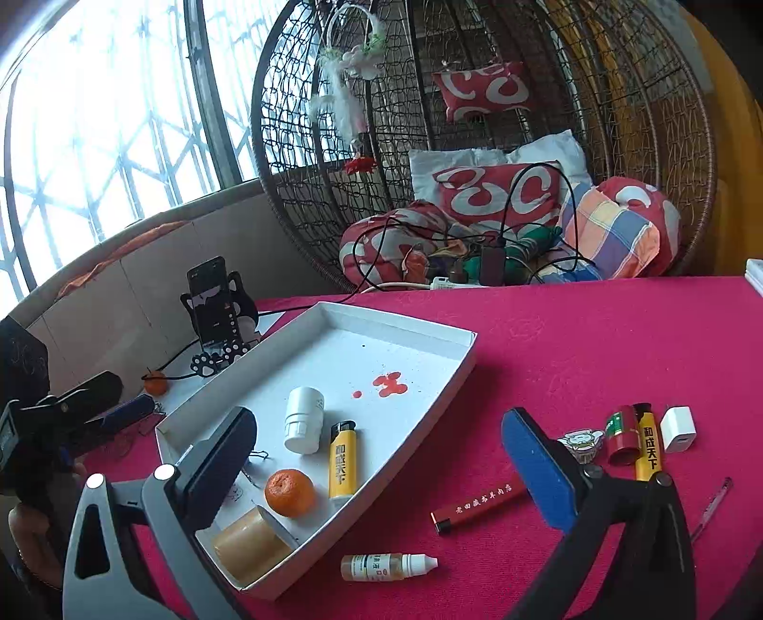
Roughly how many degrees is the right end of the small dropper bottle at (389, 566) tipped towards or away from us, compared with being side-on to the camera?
towards us by 7 degrees

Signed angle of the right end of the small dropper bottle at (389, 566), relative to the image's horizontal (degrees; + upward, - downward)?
1

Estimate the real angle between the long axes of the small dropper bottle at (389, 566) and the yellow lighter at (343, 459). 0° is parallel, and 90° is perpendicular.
83 degrees

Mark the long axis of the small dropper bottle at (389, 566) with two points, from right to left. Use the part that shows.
(438, 563) and (340, 564)

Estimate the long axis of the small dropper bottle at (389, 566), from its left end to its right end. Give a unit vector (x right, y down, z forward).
(0.99, -0.12, -0.09)

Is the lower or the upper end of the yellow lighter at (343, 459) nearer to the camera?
the lower end

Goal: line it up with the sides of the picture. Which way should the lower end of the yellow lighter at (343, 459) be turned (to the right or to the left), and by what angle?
turn it to the left by 1 degree

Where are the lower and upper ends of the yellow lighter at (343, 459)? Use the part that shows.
(344, 498) and (343, 420)

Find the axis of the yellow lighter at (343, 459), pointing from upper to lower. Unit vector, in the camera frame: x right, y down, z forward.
(0.10, 0.47, -0.88)

